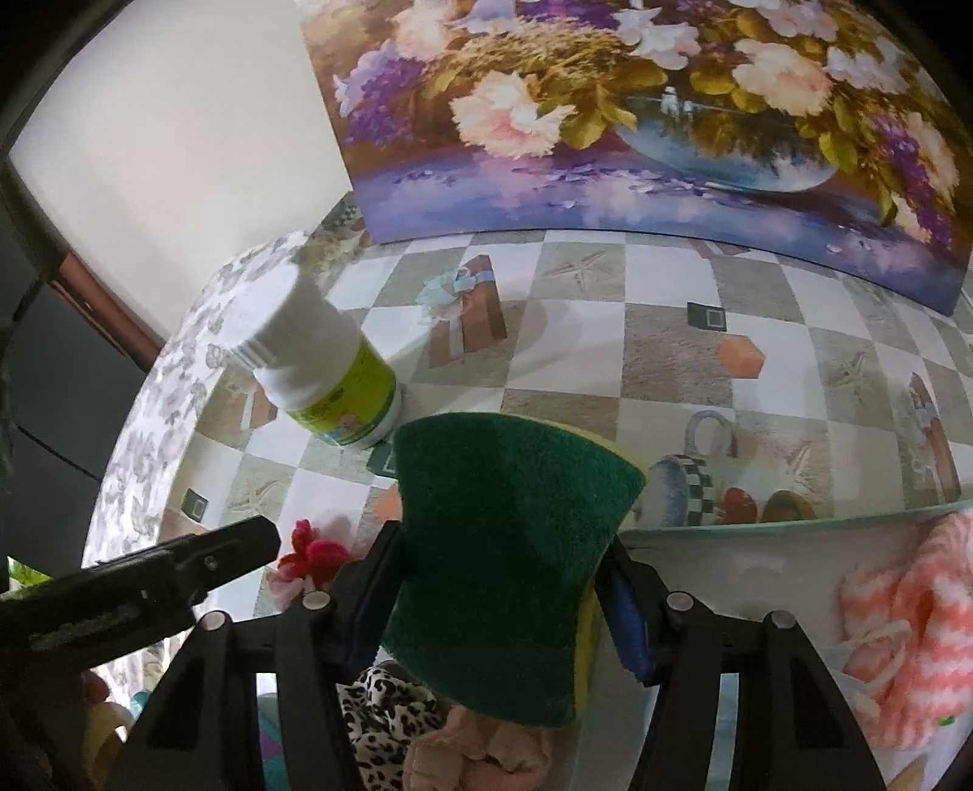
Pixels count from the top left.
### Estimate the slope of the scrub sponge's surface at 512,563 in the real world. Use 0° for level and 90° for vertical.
29 degrees

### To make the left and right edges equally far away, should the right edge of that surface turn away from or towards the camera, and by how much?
turn it 16 degrees away from the camera

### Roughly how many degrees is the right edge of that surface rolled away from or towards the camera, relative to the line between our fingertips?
18 degrees towards

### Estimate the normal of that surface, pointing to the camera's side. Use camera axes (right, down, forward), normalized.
(-0.32, -0.05, -0.95)

